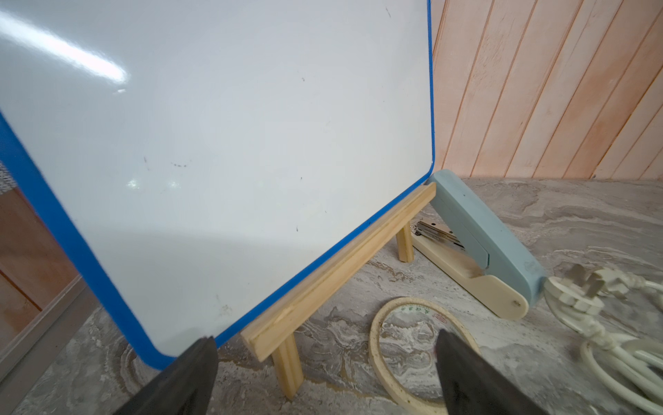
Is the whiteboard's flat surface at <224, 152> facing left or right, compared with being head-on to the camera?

right

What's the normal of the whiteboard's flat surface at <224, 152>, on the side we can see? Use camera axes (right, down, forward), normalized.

[0.69, 0.11, -0.71]

